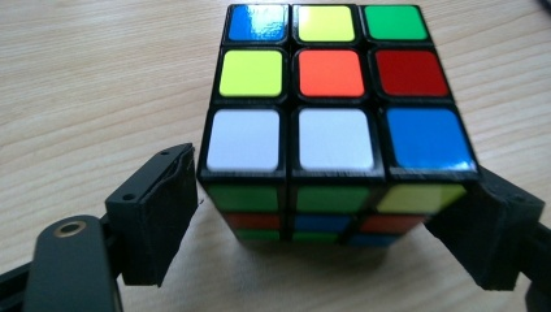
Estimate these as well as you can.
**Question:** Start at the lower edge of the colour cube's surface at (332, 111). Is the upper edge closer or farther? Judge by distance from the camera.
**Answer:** farther

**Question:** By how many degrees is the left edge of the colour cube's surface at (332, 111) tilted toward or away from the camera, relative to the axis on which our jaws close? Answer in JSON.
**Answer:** {"direction": "none", "degrees": 0}

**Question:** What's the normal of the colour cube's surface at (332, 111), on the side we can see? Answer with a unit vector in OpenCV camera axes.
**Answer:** (0.00, -0.45, -0.89)

